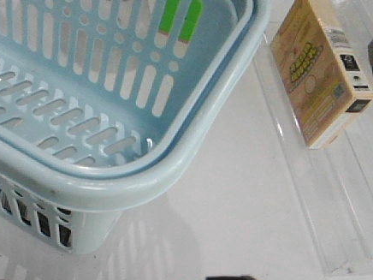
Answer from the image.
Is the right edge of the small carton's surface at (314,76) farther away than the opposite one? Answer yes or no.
no
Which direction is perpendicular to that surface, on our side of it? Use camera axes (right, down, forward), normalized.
(-0.94, -0.02, -0.33)
